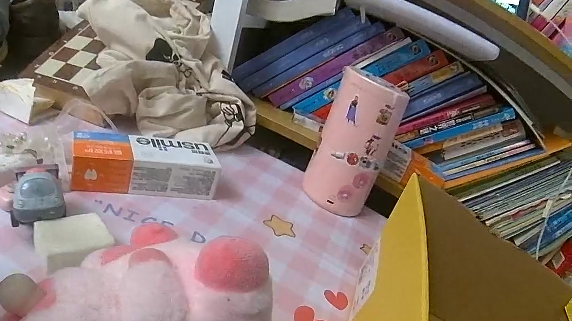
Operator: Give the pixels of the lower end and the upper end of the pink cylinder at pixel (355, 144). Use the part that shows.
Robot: (328, 210) and (379, 77)
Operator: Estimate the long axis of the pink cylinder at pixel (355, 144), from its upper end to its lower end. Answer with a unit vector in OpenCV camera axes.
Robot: [-0.32, 0.88, 0.36]
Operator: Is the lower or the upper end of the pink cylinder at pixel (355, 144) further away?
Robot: Lower
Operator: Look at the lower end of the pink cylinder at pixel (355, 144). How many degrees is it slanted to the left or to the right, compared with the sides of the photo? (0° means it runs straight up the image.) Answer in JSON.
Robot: {"direction": "left", "degrees": 21}
